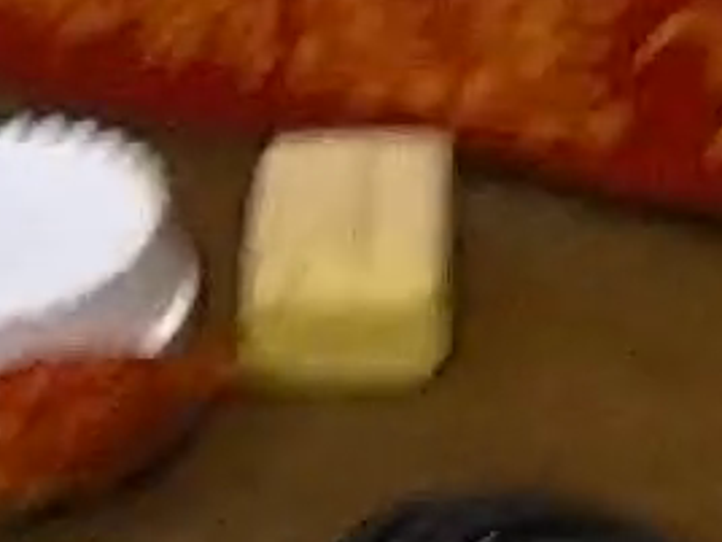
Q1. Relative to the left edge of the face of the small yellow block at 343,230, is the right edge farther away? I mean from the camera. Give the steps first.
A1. Normal (right, down, forward): x=-0.10, y=-0.79, z=-0.61
Result: No.

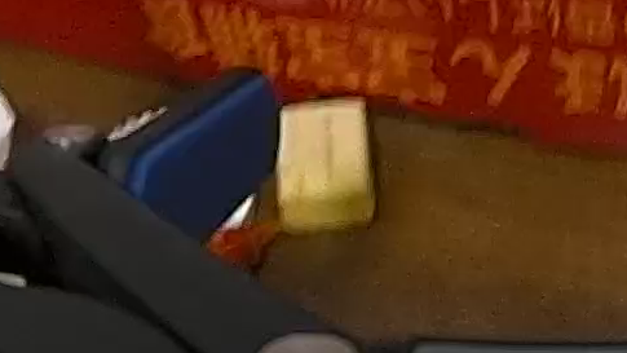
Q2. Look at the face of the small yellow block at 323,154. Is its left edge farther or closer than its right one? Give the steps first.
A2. Normal (right, down, forward): x=-0.20, y=-0.67, z=-0.72
Result: Farther.

